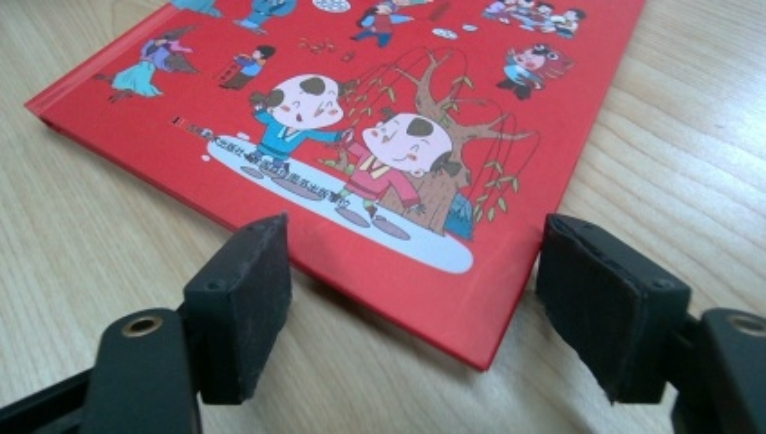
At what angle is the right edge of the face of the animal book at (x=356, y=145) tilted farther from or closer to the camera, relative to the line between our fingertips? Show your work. Normal (right, down, forward): [-0.05, -0.50, -0.86]
Line between the fingertips: [1.00, 0.01, 0.01]
Result: closer to the camera by 3°
